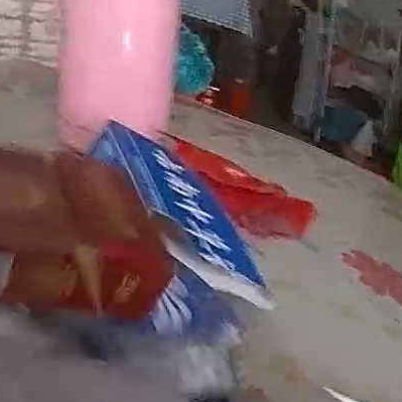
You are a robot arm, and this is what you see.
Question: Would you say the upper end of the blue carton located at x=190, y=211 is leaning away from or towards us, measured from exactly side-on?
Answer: away from us

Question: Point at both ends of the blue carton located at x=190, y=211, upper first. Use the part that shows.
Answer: x=108, y=123 and x=263, y=306

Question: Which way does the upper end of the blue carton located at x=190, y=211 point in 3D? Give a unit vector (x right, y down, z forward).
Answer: (-0.55, -0.65, 0.53)

